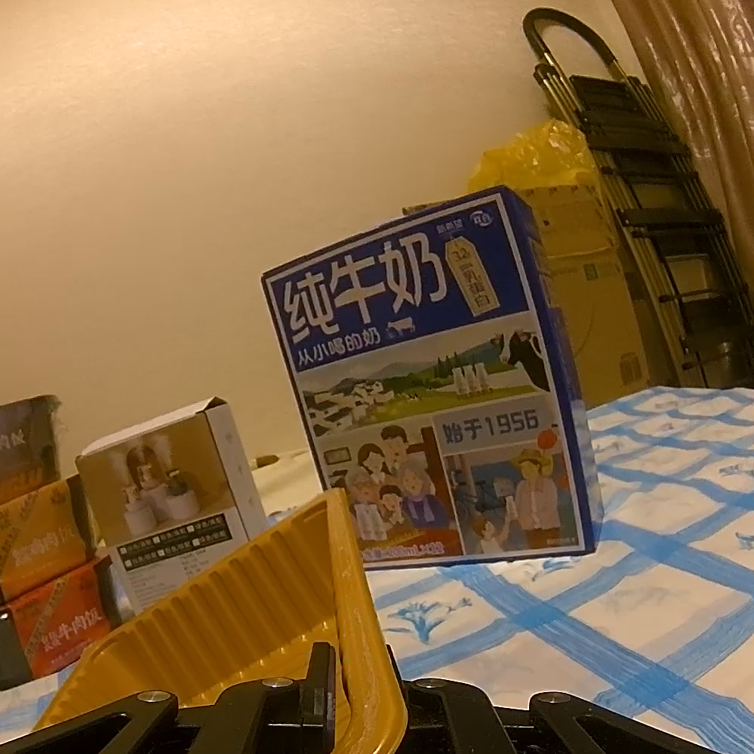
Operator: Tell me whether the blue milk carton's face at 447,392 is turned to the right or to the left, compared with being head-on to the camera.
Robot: left
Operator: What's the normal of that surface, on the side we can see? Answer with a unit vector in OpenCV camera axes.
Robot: x=-0.43, y=0.13, z=-0.89
